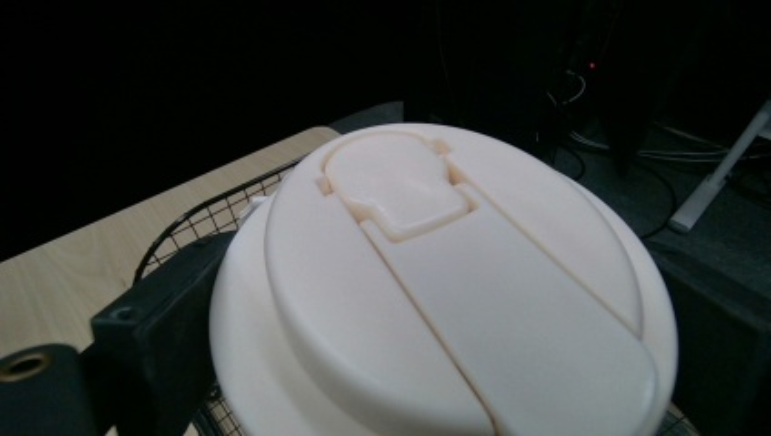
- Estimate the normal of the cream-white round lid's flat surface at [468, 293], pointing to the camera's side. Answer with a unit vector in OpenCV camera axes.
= (0.06, -0.68, -0.73)
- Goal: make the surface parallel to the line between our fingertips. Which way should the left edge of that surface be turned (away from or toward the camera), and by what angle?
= Turn it away from the camera by 3°.
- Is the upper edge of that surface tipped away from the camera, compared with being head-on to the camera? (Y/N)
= Y
